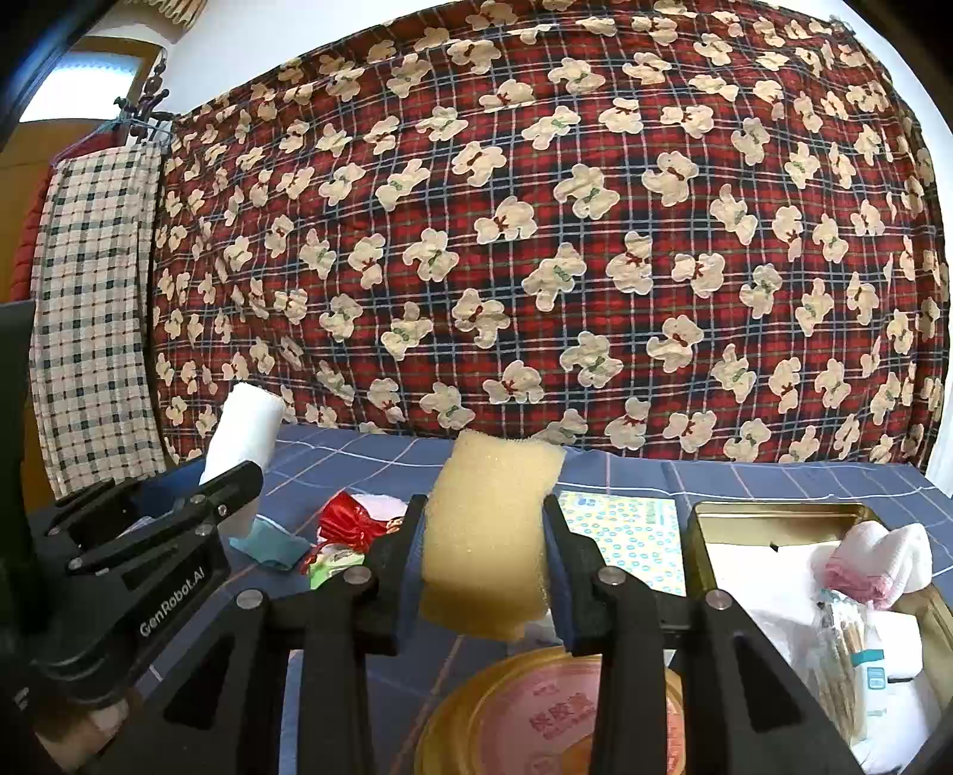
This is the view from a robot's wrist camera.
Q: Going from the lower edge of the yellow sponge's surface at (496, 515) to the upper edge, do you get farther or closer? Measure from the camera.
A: farther
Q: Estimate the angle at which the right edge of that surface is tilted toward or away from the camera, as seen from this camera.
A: 2 degrees away
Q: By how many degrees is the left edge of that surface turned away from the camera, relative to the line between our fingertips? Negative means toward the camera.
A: 0
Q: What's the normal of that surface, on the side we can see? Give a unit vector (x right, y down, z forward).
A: [-0.01, -0.75, -0.67]
